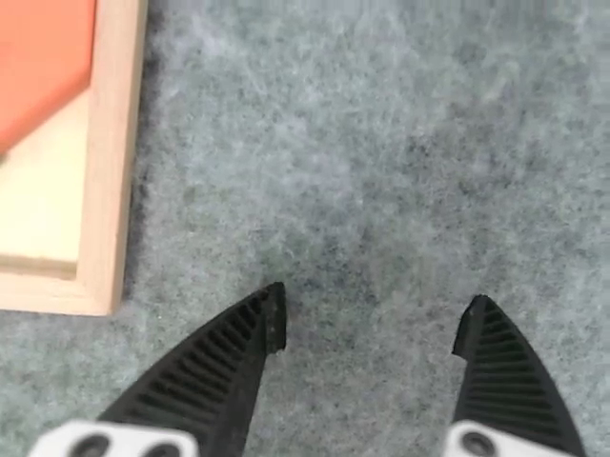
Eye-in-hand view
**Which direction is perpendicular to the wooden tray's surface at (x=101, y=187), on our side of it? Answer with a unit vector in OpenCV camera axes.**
[0.12, 0.14, -0.98]

